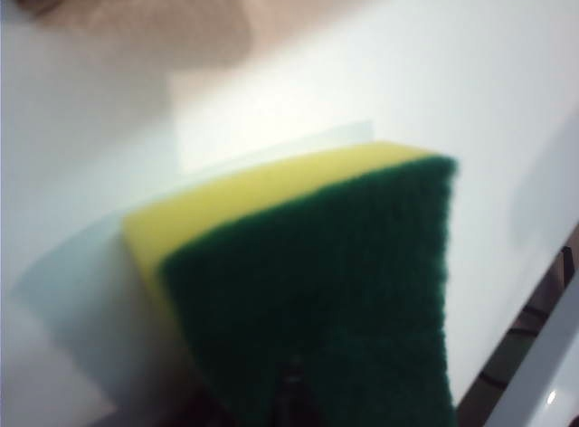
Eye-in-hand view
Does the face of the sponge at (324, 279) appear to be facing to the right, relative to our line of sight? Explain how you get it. Normal (right, down, forward): x=0.56, y=0.11, z=-0.82
Result: Yes.
